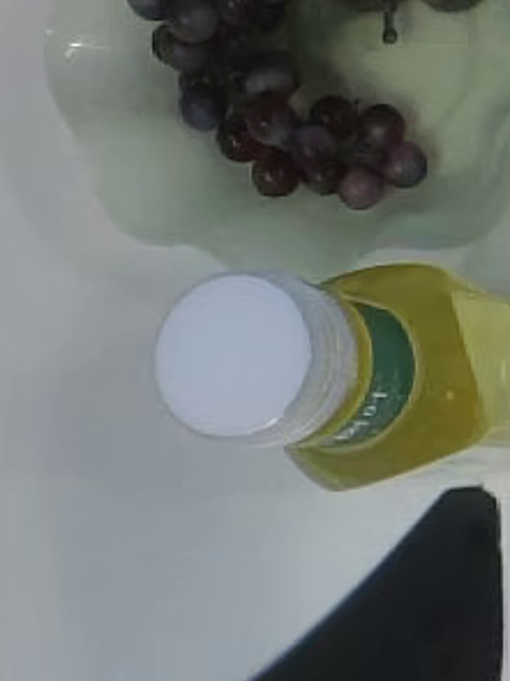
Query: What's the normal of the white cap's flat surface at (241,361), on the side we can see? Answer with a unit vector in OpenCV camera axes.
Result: (-0.45, -0.06, -0.89)
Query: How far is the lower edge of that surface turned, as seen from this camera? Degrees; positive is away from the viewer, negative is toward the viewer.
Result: -3
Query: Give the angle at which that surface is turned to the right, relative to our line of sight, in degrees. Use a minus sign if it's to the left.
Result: -28
